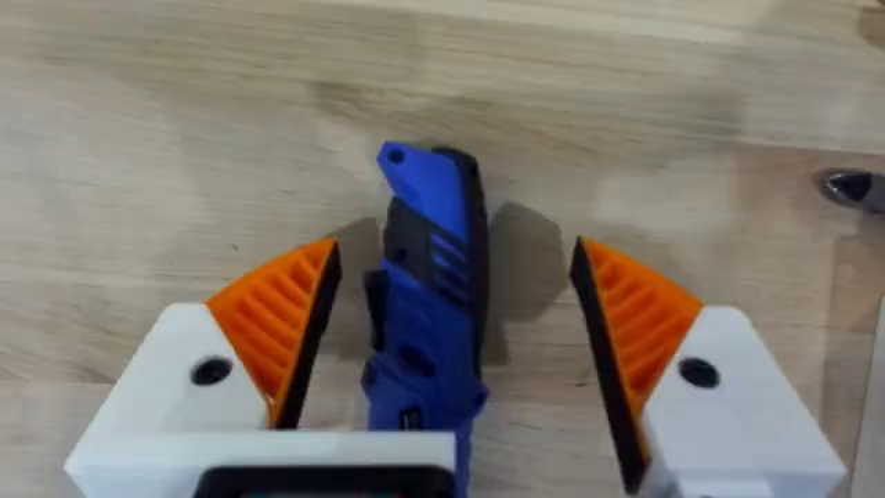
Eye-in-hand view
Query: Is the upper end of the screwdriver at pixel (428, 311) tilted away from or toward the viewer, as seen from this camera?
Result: toward the viewer
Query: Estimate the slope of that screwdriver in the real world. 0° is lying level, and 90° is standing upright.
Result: 1°
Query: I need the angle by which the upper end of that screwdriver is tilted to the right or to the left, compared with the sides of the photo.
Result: 6° to the right
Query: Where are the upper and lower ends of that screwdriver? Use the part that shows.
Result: (446, 144) and (408, 496)
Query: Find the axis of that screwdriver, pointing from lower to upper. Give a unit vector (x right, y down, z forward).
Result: [0.11, -0.99, -0.09]
